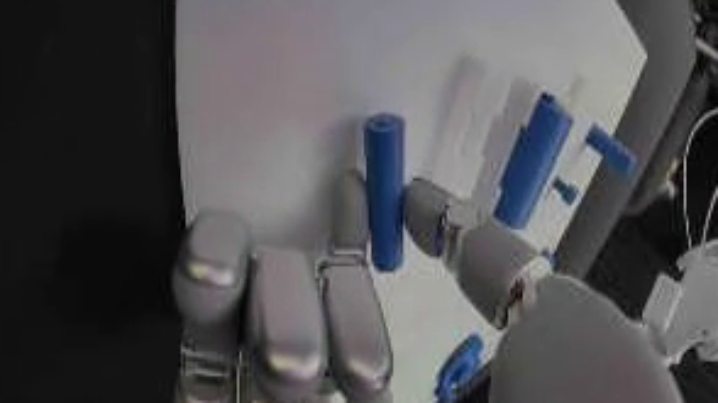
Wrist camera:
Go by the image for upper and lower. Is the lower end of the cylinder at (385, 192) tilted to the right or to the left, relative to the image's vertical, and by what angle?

3 degrees to the right.

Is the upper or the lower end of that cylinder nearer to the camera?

The upper end.

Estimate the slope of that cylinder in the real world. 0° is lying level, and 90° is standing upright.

4 degrees.

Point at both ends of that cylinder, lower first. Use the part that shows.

(389, 270) and (380, 113)

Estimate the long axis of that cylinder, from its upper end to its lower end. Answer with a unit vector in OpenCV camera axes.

x=0.11, y=0.81, z=0.58

